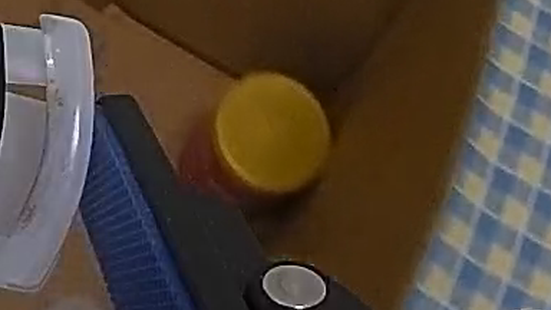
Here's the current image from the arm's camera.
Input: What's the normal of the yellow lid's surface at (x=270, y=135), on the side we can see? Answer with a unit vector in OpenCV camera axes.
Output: (0.31, -0.35, -0.89)
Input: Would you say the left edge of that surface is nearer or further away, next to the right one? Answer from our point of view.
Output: Nearer
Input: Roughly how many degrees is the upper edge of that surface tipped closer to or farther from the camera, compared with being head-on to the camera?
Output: 23° farther
